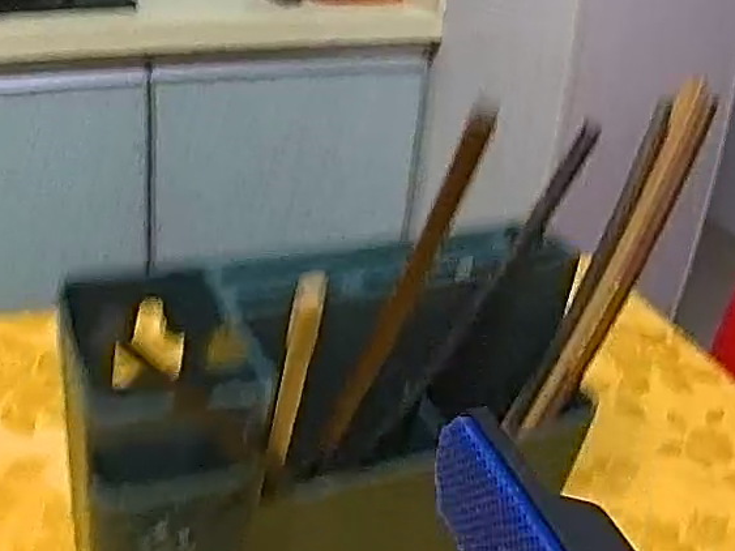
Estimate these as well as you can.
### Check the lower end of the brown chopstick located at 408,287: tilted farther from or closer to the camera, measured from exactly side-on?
Farther from the camera.

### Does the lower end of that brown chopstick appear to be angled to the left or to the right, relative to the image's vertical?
To the left.

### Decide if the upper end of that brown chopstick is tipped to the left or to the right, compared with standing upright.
To the right.

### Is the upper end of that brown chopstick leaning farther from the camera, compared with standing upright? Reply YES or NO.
NO

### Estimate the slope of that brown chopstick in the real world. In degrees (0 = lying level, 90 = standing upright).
73 degrees.

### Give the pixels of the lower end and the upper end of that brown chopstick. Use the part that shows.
317,463 and 489,108

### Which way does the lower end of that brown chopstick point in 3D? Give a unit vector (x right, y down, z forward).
(-0.30, 0.69, 0.66)

